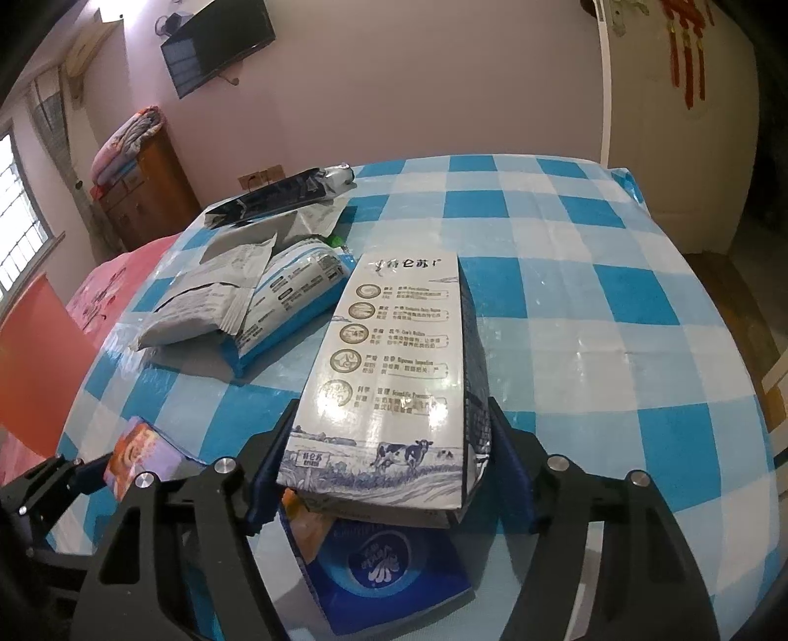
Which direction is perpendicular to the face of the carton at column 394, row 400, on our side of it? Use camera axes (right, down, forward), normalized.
[-0.06, -0.72, -0.69]
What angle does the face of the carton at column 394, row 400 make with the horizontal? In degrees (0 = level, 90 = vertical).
8 deg
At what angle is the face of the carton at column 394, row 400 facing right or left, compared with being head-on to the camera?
4 deg left
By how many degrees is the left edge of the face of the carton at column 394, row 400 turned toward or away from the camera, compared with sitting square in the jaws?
3 deg away
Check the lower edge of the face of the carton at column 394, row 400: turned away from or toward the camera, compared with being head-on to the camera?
toward
